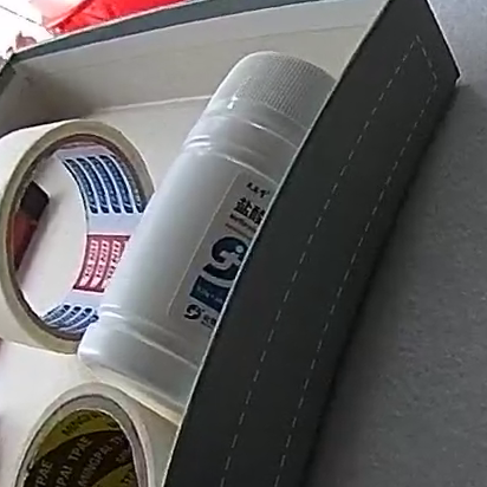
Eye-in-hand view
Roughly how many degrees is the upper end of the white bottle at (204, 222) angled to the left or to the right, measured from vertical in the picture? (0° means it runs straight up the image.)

26 degrees to the right

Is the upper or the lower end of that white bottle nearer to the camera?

the lower end

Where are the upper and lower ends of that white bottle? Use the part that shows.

(300, 54) and (130, 400)

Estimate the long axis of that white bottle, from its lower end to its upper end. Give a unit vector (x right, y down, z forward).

[0.42, -0.85, 0.32]

